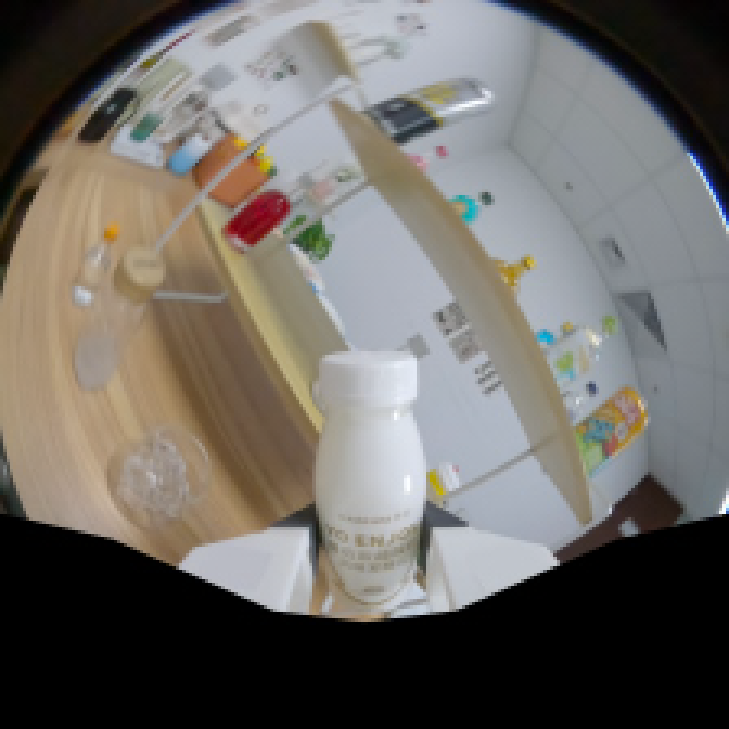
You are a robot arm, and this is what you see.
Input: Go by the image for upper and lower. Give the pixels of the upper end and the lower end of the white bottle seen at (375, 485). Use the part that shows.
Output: (375, 353) and (373, 613)
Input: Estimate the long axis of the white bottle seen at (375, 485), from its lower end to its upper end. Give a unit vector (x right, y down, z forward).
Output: (-0.01, -1.00, -0.07)
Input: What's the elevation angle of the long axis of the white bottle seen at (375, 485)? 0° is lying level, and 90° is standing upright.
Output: 31 deg
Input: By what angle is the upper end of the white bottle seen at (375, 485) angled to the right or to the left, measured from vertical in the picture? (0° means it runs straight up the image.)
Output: 0 deg
